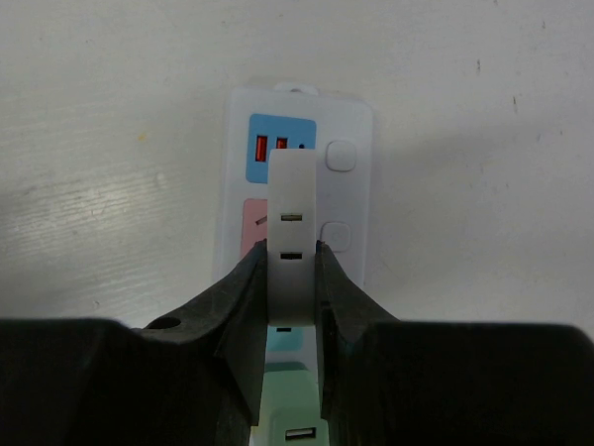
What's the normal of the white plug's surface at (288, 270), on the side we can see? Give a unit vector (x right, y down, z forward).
(0.09, 0.09, -0.99)
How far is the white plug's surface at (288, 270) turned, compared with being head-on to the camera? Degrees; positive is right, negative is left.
4
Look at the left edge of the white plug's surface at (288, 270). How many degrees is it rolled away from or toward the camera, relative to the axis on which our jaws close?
Toward the camera by 8 deg
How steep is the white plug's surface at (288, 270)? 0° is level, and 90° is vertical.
7 deg
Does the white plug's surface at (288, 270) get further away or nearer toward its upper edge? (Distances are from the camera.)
Nearer
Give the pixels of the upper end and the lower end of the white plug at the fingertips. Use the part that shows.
(291, 148) and (289, 326)
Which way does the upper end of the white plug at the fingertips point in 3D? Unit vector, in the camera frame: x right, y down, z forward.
(0.01, -1.00, -0.03)
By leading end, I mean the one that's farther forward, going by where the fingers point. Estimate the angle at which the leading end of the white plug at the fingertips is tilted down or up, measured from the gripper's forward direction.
Up by 39 deg
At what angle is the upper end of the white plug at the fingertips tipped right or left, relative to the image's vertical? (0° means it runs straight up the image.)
0 deg
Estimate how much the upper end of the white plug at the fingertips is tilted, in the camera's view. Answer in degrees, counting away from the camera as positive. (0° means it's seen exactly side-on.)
-4
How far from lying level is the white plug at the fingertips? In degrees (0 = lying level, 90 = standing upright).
1 deg
